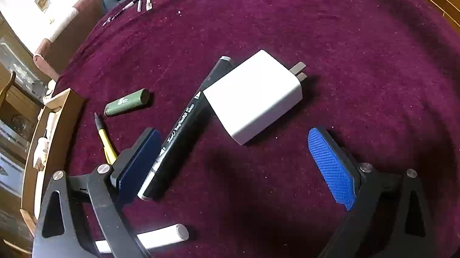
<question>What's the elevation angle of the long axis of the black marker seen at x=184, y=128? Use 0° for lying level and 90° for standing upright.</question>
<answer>3°</answer>
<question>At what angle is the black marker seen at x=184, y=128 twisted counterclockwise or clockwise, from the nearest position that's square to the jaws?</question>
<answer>30° clockwise</answer>
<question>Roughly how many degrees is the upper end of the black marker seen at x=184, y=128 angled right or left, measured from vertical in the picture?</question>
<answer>27° right</answer>
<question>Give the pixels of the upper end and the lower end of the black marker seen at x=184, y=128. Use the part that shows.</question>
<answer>x=224, y=54 and x=147, y=202</answer>
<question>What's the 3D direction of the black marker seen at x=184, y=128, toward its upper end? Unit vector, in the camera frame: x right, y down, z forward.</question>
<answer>(0.42, -0.90, 0.14)</answer>
